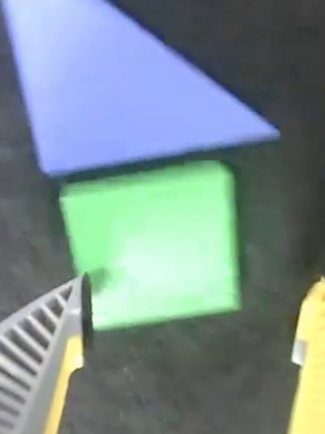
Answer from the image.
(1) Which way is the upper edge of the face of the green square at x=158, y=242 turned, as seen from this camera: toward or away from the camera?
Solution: toward
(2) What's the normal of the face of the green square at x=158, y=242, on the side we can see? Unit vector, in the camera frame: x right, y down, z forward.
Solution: (0.04, 0.40, -0.92)
